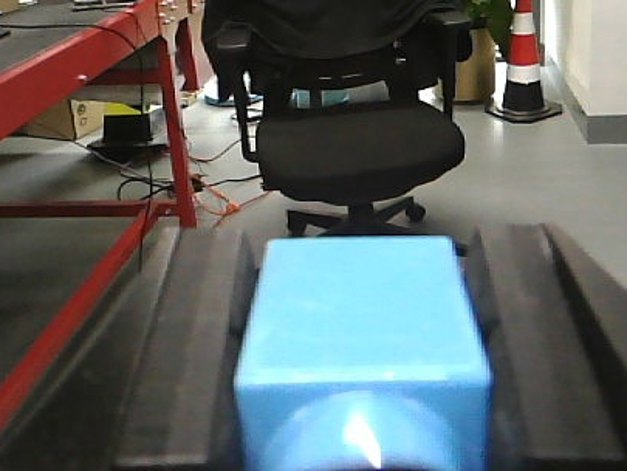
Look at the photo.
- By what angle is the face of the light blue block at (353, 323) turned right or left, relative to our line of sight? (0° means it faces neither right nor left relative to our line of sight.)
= 1 deg left
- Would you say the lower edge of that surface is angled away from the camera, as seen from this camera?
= no
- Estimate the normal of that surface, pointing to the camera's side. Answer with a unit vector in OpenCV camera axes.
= [-0.03, -0.86, -0.51]
